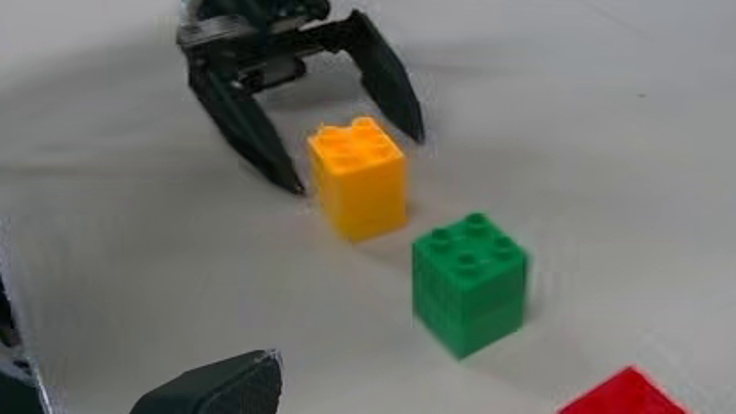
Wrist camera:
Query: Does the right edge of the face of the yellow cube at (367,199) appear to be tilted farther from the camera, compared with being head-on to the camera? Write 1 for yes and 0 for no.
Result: 1
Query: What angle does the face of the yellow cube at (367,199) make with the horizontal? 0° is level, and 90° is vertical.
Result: 90 deg
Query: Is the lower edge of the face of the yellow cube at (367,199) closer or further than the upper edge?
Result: further
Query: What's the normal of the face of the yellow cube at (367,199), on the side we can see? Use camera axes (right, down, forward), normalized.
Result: [0.38, 0.55, -0.75]
